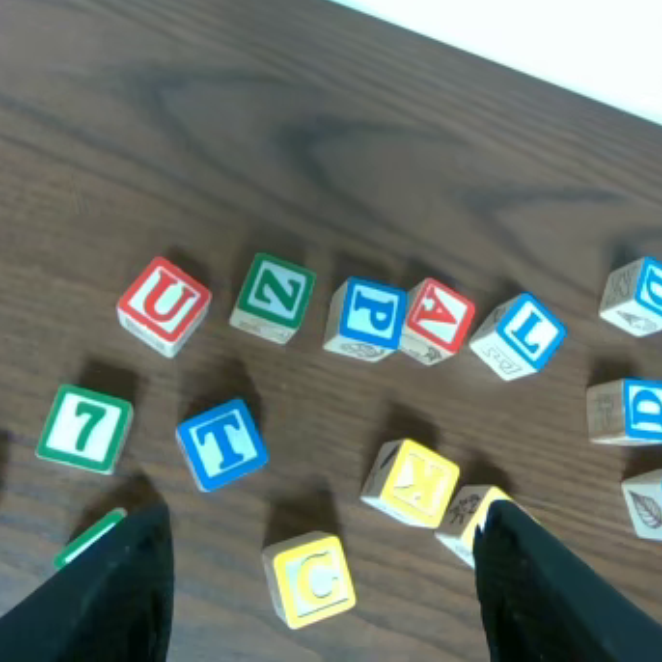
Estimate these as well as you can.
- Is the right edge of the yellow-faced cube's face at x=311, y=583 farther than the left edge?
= yes
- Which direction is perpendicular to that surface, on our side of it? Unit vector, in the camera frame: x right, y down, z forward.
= x=0.25, y=-0.22, z=-0.94
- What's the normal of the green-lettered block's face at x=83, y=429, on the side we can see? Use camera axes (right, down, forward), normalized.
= x=0.25, y=-0.24, z=-0.94
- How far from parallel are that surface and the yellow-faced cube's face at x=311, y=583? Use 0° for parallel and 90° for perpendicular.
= 1°
